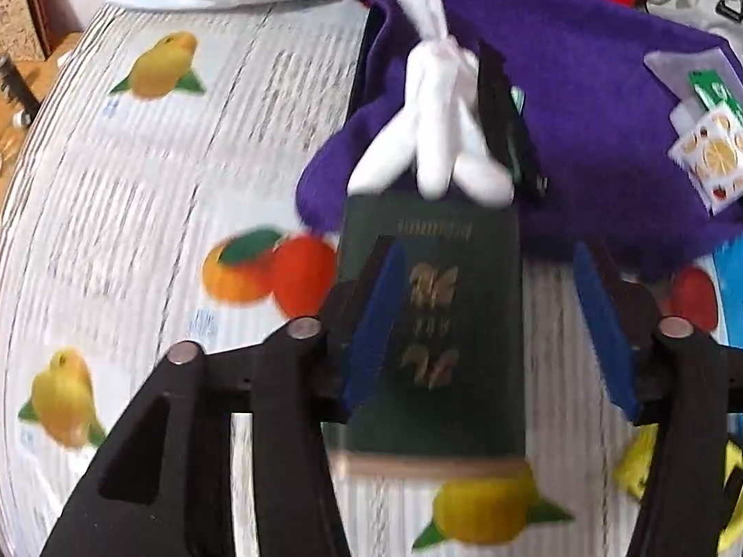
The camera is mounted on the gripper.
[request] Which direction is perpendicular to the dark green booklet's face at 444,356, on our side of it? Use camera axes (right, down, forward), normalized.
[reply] (0.00, -0.23, -0.97)
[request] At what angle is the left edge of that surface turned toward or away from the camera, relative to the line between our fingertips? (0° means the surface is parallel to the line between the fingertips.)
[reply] Toward by 14 degrees
